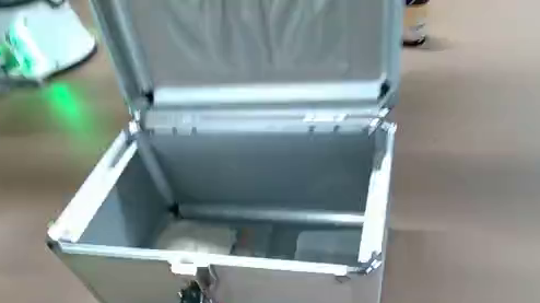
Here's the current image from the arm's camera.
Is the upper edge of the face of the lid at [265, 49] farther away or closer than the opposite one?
Closer
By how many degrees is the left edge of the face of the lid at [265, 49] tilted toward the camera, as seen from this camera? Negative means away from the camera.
-14
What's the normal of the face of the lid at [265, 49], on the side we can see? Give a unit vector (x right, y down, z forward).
[-0.22, 0.56, -0.80]
